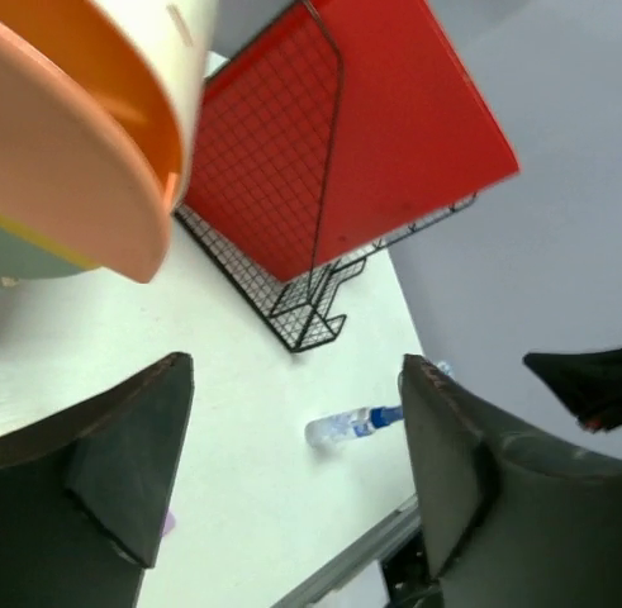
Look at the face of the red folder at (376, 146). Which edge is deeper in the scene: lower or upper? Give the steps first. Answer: Normal (right, down, forward): x=-0.10, y=0.79, z=-0.61
Result: The lower edge
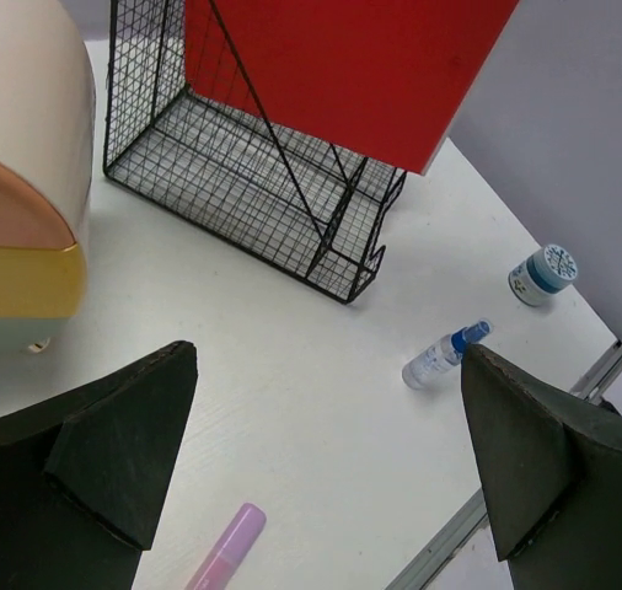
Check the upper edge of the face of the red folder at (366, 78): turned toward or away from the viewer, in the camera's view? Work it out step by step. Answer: Normal (right, down, forward): x=-0.26, y=0.75, z=-0.61
Result: Toward the viewer
